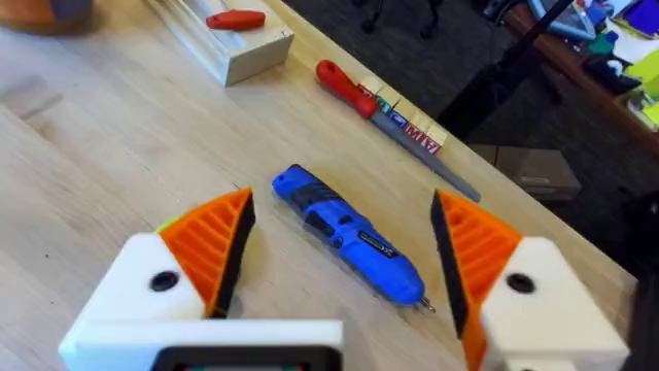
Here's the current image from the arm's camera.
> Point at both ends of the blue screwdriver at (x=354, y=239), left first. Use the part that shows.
(x=281, y=171) and (x=433, y=312)
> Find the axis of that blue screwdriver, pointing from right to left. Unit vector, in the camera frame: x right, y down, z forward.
x=-0.73, y=-0.66, z=0.18
